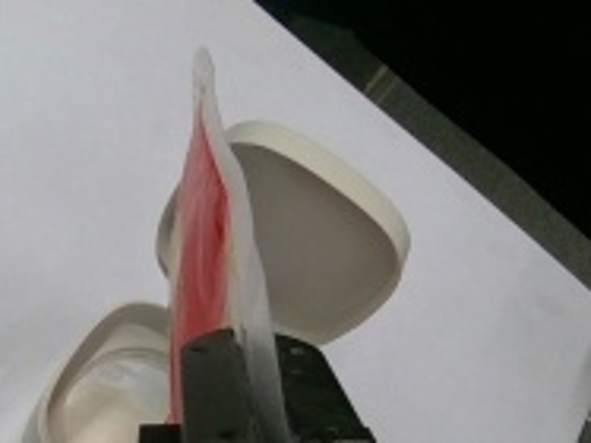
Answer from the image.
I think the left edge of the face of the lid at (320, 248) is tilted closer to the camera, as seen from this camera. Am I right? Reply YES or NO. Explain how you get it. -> Normal (right, down, forward): x=-0.40, y=0.58, z=-0.71
Result: NO
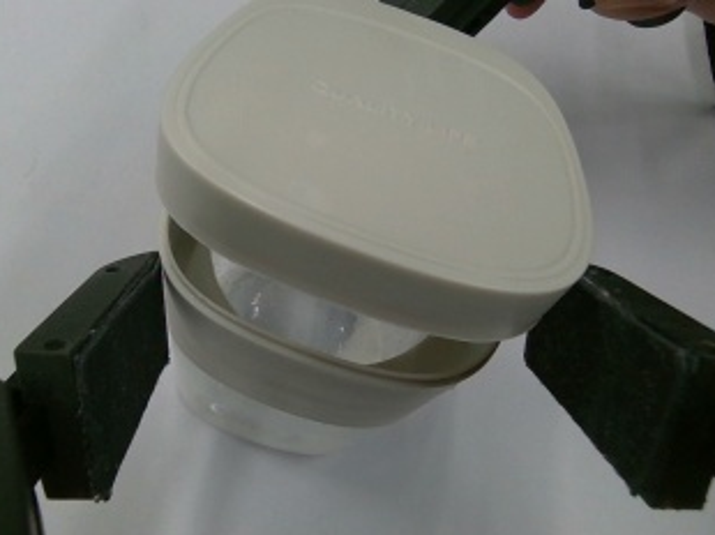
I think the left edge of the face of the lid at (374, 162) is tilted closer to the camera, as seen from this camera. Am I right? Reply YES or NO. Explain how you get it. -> Normal (right, down, forward): x=0.30, y=-0.55, z=-0.78
Result: YES
